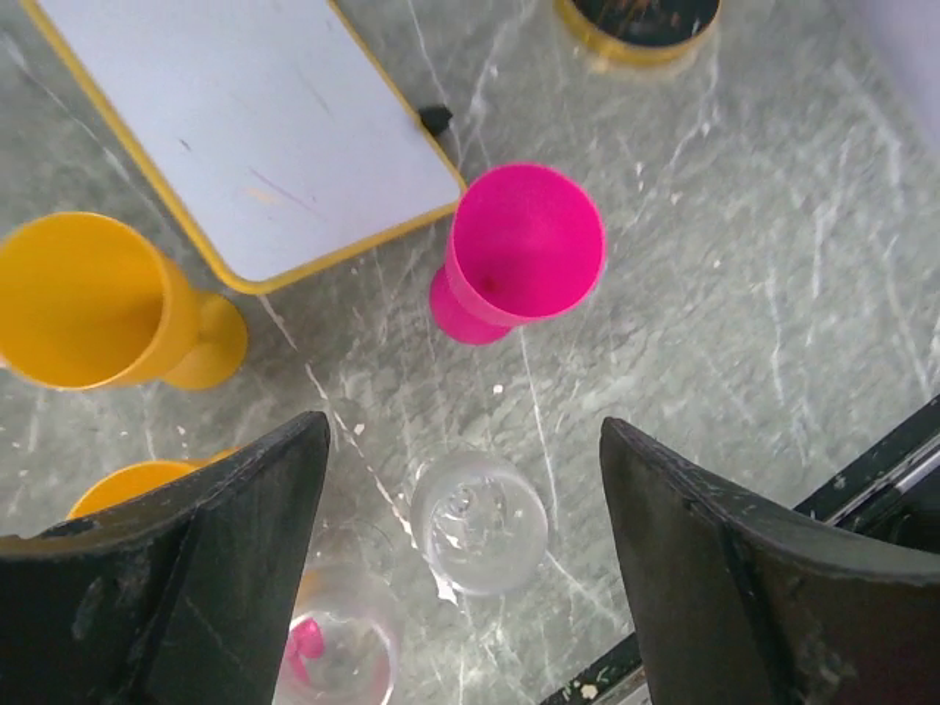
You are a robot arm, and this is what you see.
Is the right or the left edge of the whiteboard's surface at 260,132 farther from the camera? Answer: right
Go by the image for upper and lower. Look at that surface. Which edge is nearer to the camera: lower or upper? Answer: lower
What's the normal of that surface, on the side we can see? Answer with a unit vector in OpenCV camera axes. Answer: (0.56, -0.40, -0.73)
